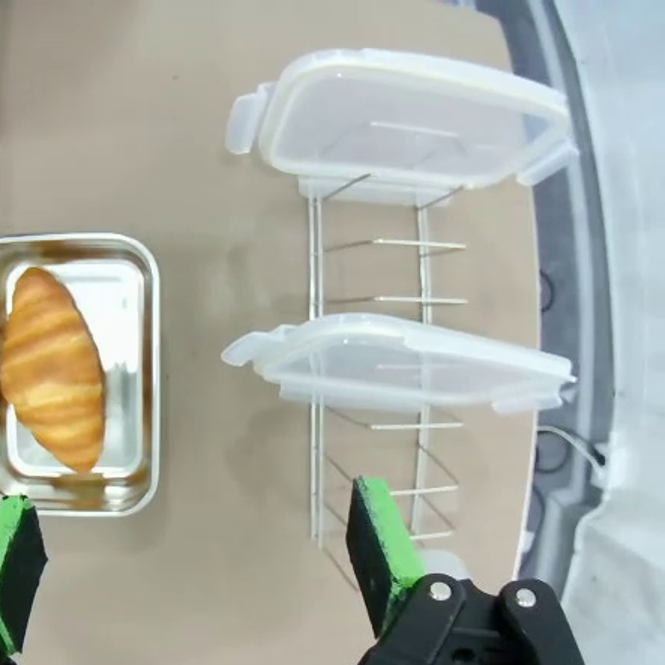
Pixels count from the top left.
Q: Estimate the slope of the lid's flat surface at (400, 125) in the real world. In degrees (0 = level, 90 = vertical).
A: 82 degrees
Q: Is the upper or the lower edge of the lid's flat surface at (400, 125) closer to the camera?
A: upper
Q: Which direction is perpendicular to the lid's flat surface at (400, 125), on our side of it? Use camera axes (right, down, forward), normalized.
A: x=0.02, y=1.00, z=-0.09
